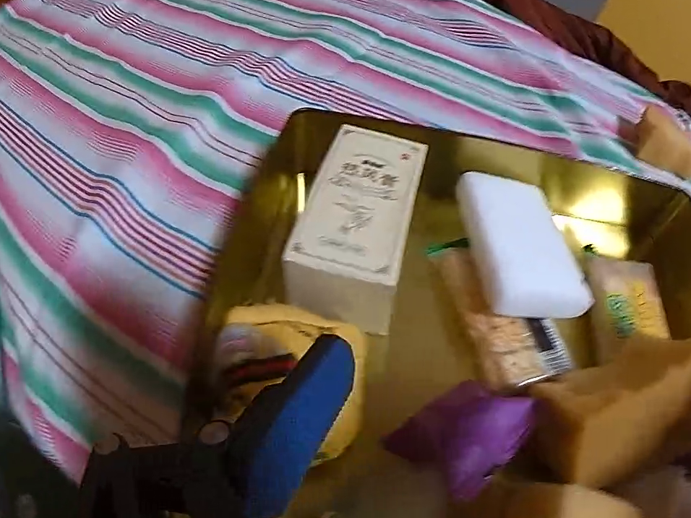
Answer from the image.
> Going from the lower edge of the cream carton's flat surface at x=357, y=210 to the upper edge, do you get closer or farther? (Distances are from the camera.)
Farther
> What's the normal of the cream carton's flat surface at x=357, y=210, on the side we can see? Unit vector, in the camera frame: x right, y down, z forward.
x=0.06, y=-0.56, z=-0.83
